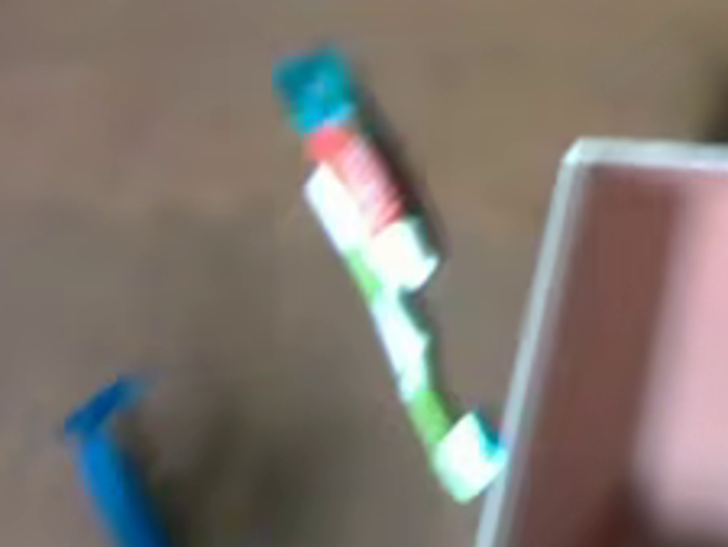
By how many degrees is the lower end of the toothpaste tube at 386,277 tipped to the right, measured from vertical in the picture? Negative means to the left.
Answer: 19
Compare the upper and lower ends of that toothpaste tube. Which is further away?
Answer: the upper end
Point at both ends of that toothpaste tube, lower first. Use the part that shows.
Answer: 464,501 and 310,54
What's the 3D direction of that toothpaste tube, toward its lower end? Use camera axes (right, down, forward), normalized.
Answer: [0.31, 0.89, -0.33]
